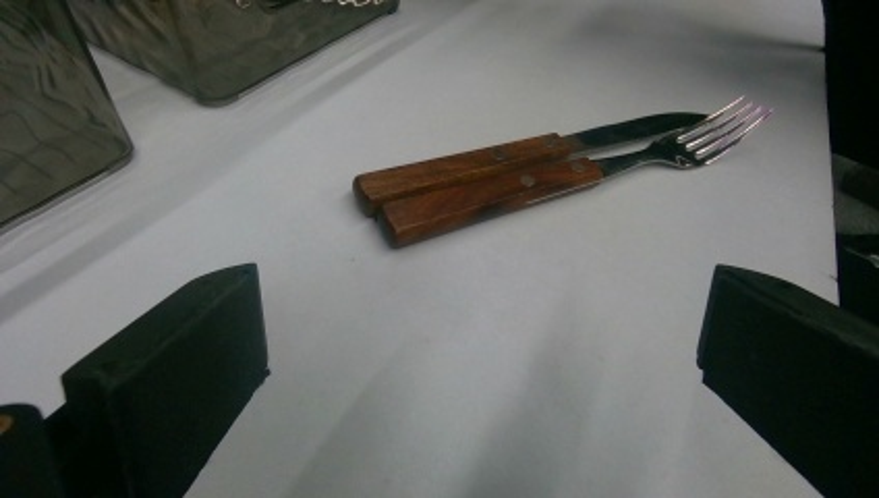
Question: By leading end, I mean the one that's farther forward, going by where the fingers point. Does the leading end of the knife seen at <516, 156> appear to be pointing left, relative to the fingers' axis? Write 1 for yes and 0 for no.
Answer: 0

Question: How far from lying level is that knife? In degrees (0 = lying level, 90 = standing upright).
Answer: 3 degrees

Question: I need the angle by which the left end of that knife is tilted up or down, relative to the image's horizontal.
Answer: down by 12 degrees

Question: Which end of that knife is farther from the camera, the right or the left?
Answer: the right end

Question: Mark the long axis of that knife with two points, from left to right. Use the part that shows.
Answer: <353, 191> and <703, 115>

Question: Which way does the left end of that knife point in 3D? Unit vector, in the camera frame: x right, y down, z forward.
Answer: x=-0.87, y=0.26, z=-0.42

